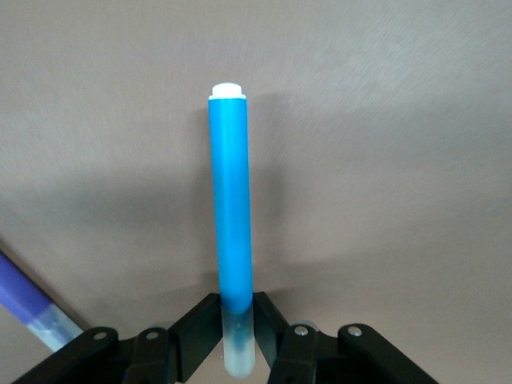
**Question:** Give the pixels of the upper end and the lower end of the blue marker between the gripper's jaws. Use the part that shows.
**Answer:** (225, 83) and (241, 377)

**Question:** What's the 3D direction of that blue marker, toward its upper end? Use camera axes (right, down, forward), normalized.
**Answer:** (-0.04, -0.98, -0.18)

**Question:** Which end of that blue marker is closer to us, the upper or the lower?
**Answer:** upper

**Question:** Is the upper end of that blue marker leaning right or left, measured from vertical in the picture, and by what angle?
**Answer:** 3 degrees left

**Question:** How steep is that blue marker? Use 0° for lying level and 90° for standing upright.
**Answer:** 0 degrees

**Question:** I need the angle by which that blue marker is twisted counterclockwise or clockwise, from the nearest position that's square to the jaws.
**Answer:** 1 degree counterclockwise

